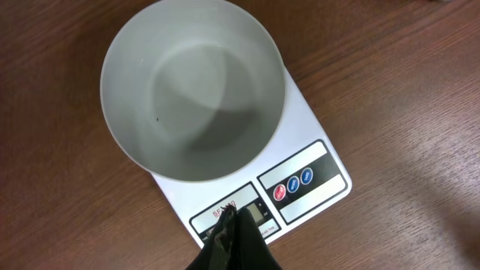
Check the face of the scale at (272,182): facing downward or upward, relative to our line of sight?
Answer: downward
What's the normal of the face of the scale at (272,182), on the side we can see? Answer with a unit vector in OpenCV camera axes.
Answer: [0.04, 0.12, -0.99]
